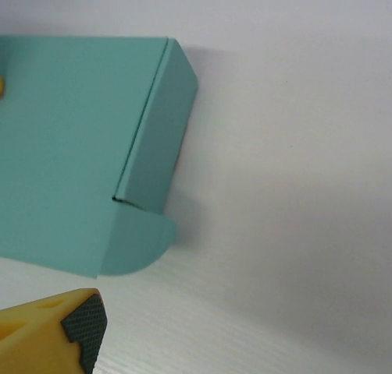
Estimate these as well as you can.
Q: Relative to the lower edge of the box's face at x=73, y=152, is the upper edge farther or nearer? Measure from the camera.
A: farther
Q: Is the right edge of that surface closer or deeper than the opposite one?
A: closer
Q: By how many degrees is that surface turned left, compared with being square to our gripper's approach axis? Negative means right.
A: 10
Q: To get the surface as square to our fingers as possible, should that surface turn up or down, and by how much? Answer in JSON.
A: {"turn": "down", "degrees": 43}
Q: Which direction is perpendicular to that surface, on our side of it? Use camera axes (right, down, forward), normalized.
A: (-0.31, -0.29, -0.91)
